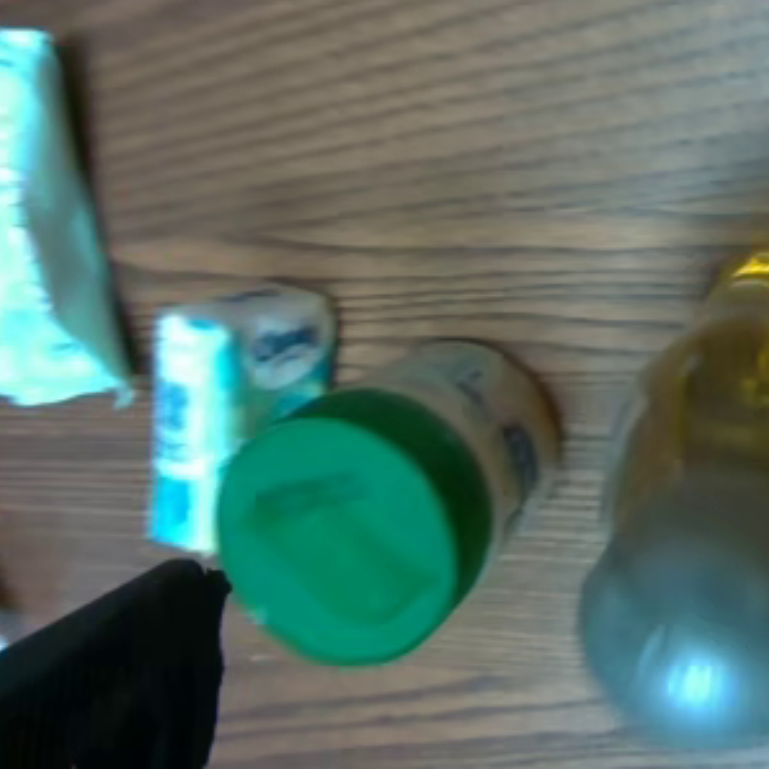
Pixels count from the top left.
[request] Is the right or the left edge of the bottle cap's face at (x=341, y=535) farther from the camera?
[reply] the left edge
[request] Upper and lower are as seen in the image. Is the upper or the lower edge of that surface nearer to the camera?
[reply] the upper edge
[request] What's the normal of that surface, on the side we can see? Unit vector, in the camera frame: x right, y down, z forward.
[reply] x=-0.47, y=0.26, z=-0.84
